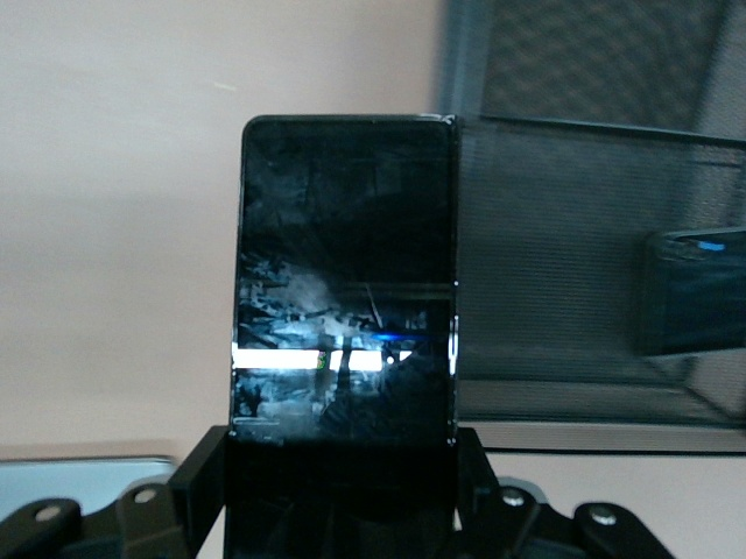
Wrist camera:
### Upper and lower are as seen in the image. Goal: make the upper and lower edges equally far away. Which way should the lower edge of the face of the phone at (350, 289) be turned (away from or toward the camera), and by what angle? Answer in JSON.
{"turn": "away", "degrees": 6}

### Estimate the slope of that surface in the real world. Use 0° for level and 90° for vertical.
21 deg

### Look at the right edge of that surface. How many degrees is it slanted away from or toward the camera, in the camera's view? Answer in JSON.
{"direction": "toward", "degrees": 6}

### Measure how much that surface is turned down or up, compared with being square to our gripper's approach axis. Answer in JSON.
{"direction": "up", "degrees": 14}

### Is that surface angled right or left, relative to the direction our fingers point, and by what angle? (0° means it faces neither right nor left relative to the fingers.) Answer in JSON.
{"direction": "left", "degrees": 3}

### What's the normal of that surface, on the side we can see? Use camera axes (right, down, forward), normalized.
(-0.06, -0.12, -0.99)

